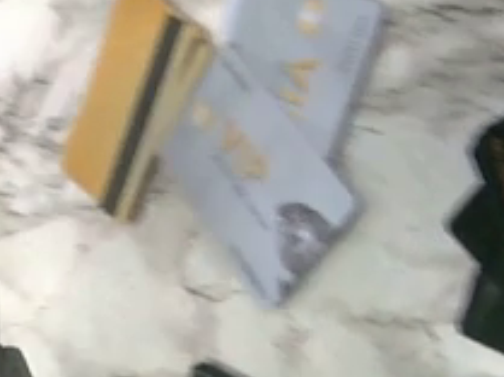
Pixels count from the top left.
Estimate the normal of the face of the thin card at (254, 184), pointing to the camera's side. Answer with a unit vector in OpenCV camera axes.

x=-0.70, y=-0.06, z=-0.71

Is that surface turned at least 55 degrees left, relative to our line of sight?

nope

